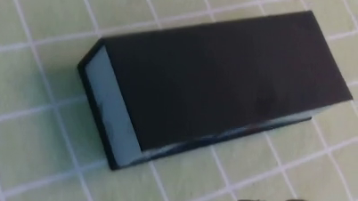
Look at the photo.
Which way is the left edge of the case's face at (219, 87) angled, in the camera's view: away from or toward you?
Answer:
toward
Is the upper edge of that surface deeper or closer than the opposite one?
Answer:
deeper
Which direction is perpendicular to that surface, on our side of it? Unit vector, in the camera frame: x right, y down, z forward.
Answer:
(0.51, -0.40, -0.77)
